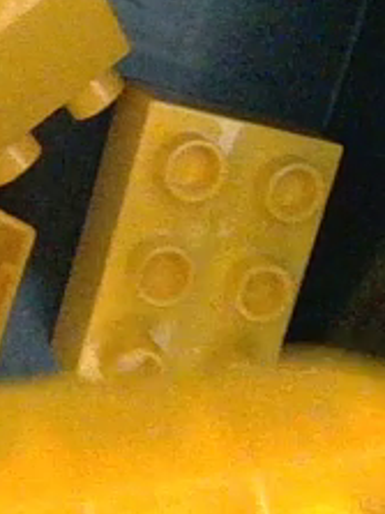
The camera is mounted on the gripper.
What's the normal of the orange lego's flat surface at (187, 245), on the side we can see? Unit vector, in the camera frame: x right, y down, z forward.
(0.24, 0.32, -0.92)
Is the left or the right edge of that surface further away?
Right
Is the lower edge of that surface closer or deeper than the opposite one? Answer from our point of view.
Deeper
